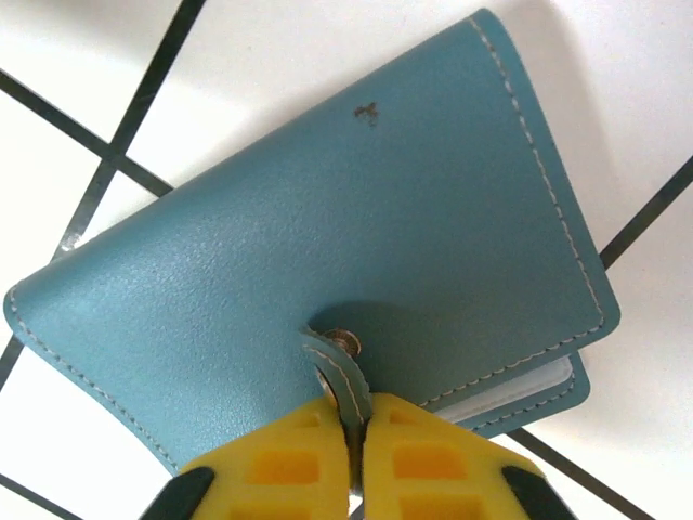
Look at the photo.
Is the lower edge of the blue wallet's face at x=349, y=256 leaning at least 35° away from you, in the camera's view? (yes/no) no
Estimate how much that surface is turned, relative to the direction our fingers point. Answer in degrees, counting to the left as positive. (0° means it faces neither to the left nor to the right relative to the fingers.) 1
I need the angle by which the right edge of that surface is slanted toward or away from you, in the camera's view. toward by 1°
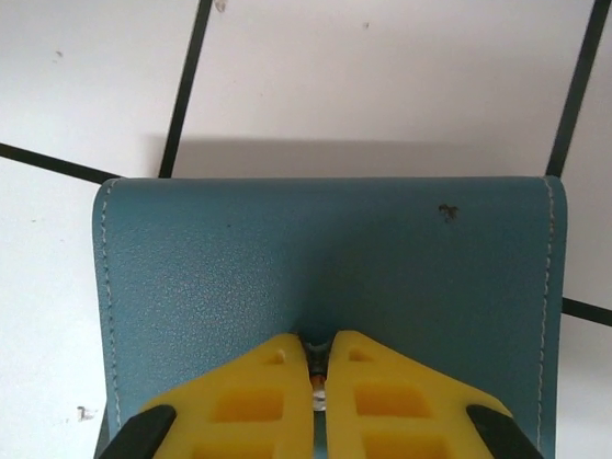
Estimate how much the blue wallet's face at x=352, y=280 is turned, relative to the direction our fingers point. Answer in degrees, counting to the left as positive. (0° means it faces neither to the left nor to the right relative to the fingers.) 5
